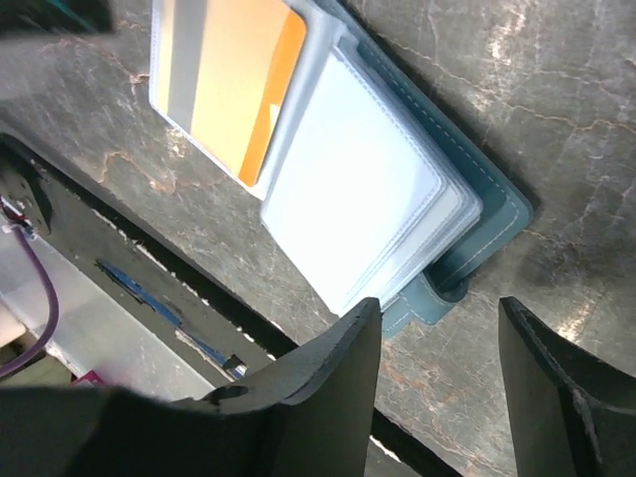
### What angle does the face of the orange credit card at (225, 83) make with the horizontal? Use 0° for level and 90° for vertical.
2°

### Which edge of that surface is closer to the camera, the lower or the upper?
the upper edge

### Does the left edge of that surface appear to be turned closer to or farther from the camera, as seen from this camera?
farther from the camera

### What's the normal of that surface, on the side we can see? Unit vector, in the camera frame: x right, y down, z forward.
[-0.69, 0.44, -0.58]

